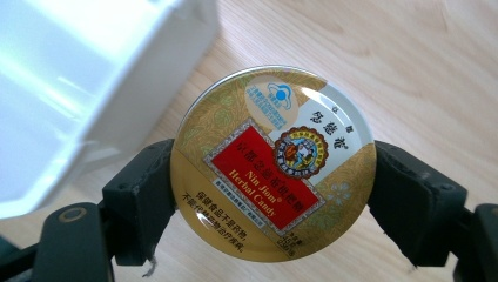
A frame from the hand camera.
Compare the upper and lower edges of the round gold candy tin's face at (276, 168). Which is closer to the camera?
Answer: upper
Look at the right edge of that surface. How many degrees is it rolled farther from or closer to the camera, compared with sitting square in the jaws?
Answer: farther by 1 degree
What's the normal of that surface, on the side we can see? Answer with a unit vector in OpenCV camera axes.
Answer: x=0.02, y=0.20, z=-0.98
